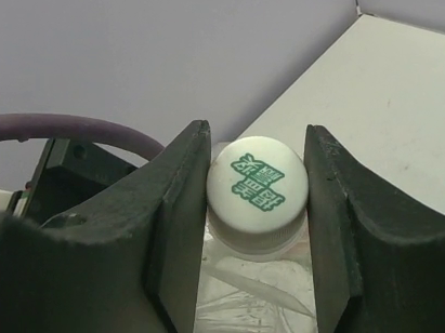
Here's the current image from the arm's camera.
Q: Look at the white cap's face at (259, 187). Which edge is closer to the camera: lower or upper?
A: the lower edge
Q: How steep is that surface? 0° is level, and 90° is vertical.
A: 21 deg
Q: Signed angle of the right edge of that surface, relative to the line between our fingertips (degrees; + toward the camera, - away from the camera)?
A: 1
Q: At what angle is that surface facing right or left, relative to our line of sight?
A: 2 deg left
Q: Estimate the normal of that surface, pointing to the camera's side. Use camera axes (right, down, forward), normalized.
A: (-0.09, -0.47, -0.88)
